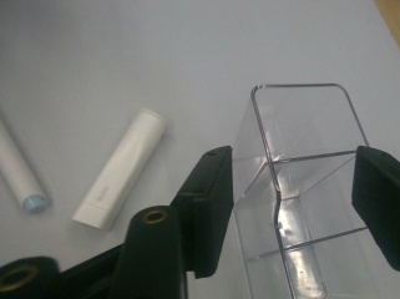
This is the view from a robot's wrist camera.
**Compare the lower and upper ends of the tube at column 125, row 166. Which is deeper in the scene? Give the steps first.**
Ends: upper column 157, row 115; lower column 88, row 225
Axis, lower to upper (right, down, forward): (0.40, -0.83, 0.38)
Result: Upper

